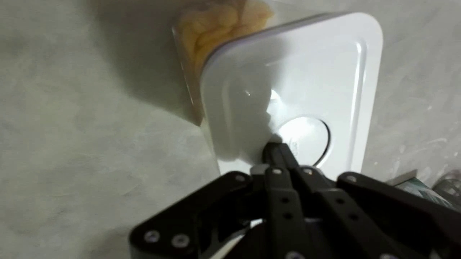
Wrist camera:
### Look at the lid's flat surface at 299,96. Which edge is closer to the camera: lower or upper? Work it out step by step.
Normal (right, down, forward): [0.25, 0.54, -0.80]
Result: The upper edge

